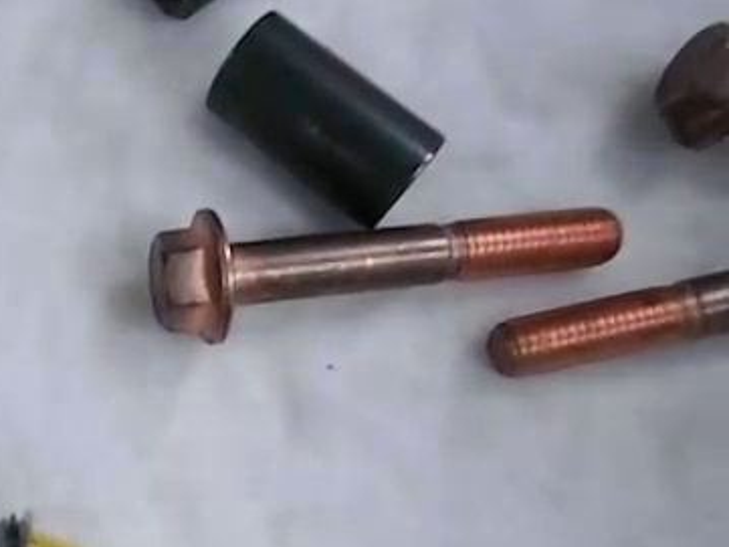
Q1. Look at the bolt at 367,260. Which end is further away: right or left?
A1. Right.

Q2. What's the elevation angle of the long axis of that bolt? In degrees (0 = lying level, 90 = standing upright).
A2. 6 degrees.

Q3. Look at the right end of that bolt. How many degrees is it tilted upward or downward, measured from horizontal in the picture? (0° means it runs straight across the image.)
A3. Up by 5 degrees.

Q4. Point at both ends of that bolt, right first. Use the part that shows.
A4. 621,236 and 149,281

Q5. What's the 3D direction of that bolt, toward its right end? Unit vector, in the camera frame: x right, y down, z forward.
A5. (0.91, -0.07, 0.42)

